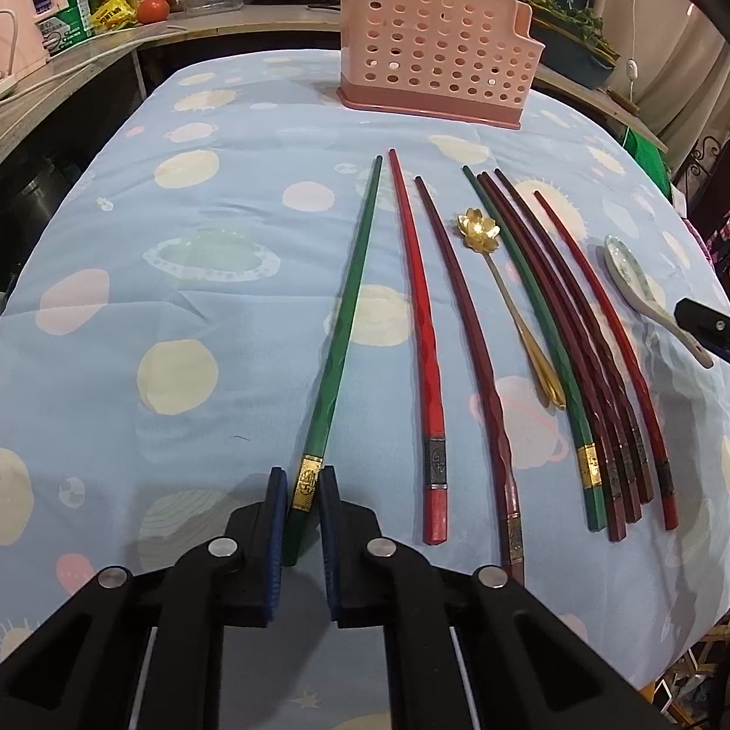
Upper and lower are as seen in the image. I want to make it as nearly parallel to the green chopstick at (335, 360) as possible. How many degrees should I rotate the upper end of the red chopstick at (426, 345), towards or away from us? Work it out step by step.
Ends: upper (391, 149); lower (435, 544)
Axis, lower to upper (right, down, forward): (-0.01, -0.89, 0.45)
Other ends: upper (379, 155); lower (285, 565)
Other axis, lower to upper: (0.16, -0.87, 0.47)
Result: turn it 3 deg away from us
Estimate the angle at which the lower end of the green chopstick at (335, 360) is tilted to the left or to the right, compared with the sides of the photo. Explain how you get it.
Ends: lower (285, 565); upper (379, 155)
Result: 13 deg left
